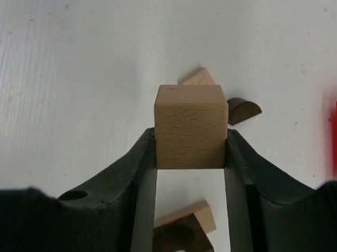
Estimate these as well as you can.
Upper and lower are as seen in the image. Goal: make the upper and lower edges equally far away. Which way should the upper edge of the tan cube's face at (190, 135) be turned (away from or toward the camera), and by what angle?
Turn it 23° away from the camera.
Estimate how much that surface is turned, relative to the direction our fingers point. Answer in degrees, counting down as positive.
-36
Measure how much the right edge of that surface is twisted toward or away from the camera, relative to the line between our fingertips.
2° away.
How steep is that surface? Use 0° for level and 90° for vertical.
16°.
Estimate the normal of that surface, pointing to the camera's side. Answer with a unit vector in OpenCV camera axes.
x=-0.04, y=0.35, z=-0.93
